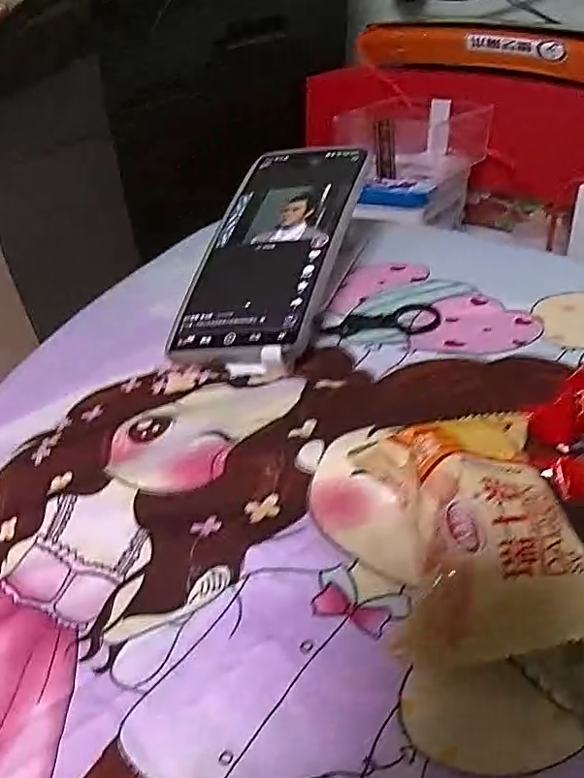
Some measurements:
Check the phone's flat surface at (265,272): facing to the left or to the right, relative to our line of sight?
Left.

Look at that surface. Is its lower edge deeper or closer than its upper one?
Closer.

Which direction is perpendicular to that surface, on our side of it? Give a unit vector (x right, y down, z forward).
(-0.29, -0.50, -0.82)

